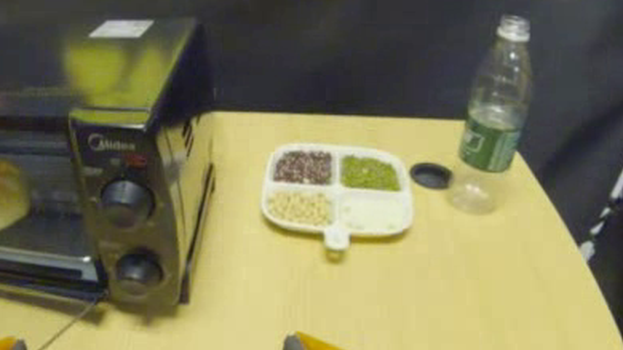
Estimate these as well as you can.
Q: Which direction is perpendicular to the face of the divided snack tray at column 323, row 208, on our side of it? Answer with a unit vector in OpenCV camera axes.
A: (0.05, -0.79, -0.62)
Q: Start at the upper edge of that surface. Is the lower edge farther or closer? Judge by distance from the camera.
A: Closer.
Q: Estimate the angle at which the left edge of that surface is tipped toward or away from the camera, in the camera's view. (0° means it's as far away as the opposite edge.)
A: 7° toward.
